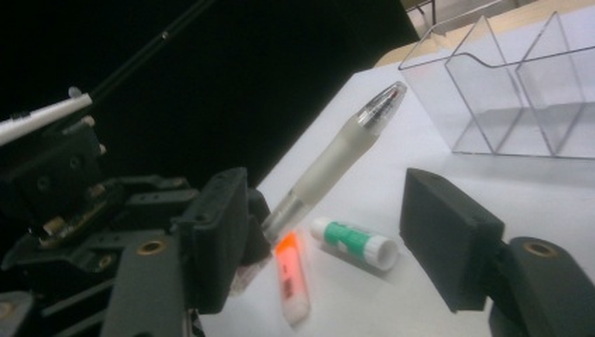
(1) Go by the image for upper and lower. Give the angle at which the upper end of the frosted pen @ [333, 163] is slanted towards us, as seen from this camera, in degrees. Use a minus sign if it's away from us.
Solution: 26
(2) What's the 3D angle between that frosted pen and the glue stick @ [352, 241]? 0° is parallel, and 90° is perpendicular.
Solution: 51°
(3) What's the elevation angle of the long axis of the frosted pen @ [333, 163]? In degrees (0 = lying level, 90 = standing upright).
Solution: 17°
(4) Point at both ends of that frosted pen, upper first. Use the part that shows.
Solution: [403, 84] and [267, 238]
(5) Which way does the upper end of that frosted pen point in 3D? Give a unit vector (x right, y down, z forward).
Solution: x=0.56, y=-0.68, z=-0.47
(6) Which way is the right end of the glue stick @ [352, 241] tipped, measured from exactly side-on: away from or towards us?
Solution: towards
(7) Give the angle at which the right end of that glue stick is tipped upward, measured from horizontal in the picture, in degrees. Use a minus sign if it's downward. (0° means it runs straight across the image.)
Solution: -23
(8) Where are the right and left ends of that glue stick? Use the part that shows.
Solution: [396, 259] and [311, 224]
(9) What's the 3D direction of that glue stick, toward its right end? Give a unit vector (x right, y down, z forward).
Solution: x=0.52, y=0.08, z=-0.85
